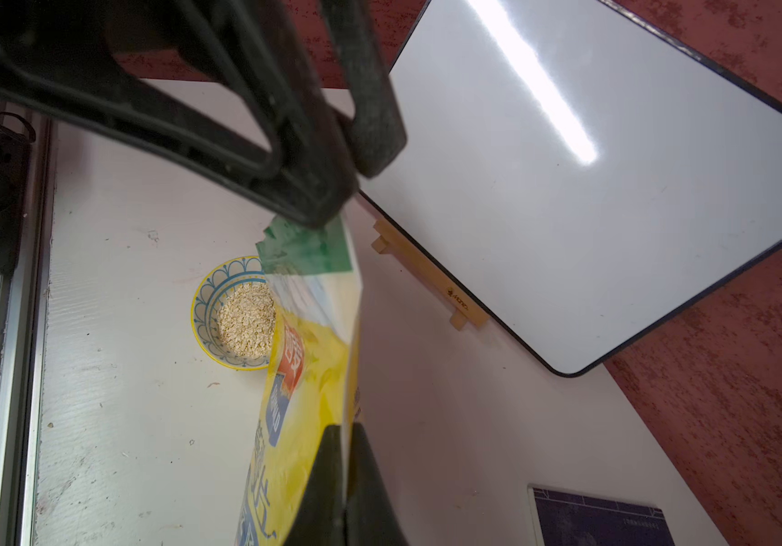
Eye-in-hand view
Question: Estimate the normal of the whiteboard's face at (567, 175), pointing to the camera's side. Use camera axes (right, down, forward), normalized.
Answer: [-0.32, 0.25, -0.91]

